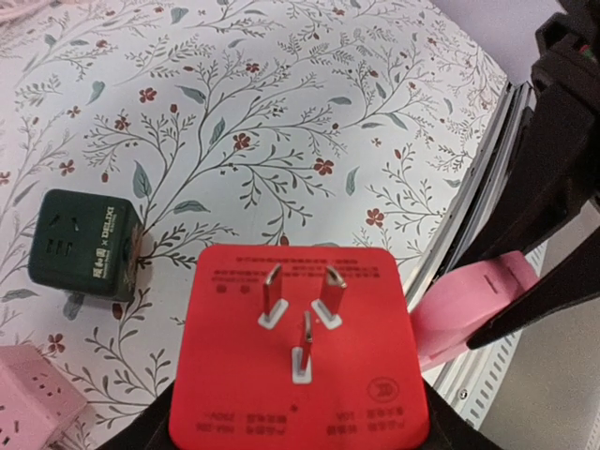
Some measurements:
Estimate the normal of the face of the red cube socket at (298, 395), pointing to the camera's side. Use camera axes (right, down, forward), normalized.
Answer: (0.06, -0.68, -0.73)
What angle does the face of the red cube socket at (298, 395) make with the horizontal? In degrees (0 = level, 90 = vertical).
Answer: 28°
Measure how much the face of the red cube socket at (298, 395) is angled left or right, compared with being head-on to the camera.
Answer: 3° right
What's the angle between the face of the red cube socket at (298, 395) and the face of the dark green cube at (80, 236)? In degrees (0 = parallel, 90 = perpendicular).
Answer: 28°
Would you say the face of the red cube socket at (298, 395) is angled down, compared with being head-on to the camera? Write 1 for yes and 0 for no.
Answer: 0
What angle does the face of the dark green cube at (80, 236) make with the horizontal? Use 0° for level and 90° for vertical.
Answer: 1°
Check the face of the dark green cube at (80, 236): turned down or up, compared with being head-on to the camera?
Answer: up
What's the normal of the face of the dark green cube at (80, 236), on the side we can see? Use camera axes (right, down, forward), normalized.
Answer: (0.30, -0.29, -0.91)
